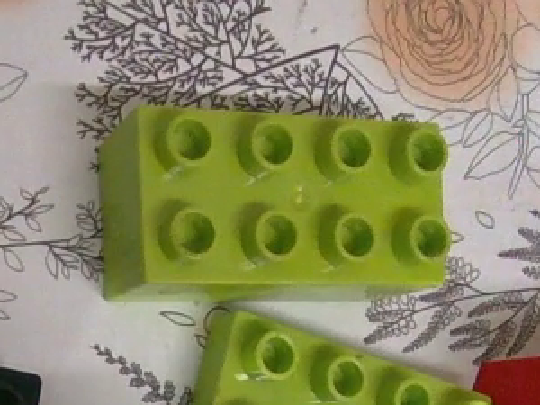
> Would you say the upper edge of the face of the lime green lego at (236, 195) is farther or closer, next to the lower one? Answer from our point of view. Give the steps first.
Normal (right, down, forward): x=0.53, y=-0.28, z=-0.80
Result: farther
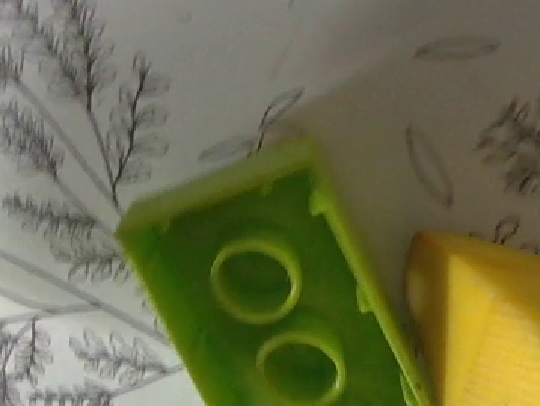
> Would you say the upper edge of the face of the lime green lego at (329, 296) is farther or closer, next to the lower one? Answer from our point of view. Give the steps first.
Normal (right, down, forward): x=0.00, y=0.44, z=-0.90
Result: closer
